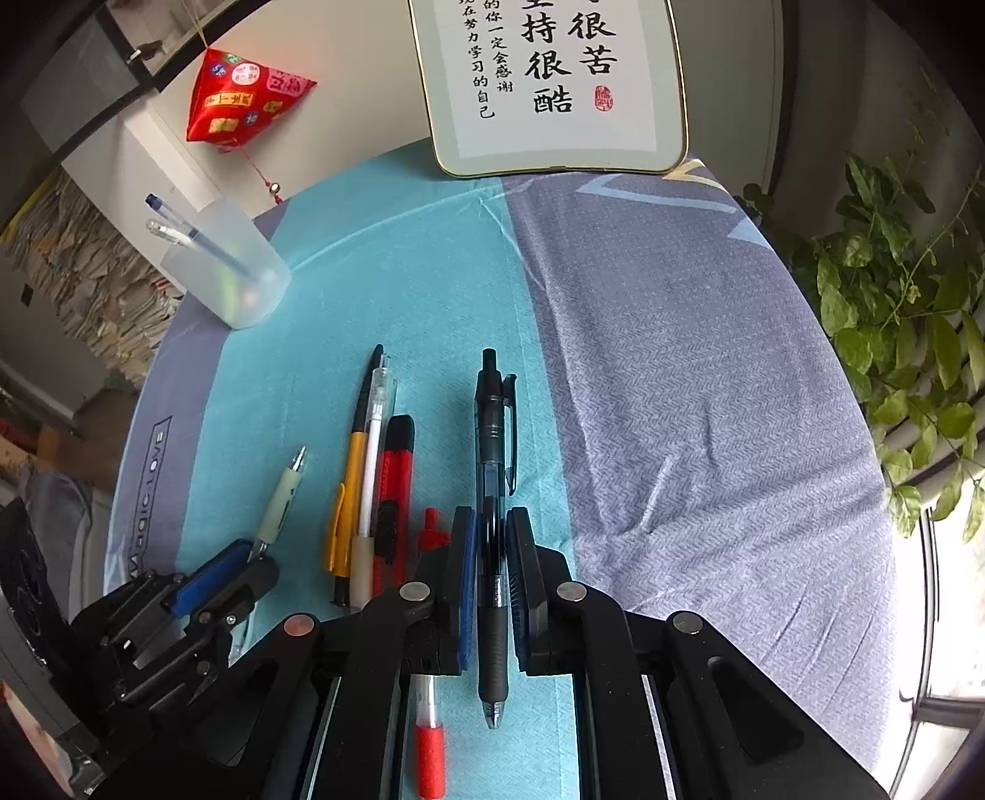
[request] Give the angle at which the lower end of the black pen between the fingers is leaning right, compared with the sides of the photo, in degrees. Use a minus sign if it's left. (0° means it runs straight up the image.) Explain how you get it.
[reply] Ends: lower (489,728); upper (497,349)
Result: -1
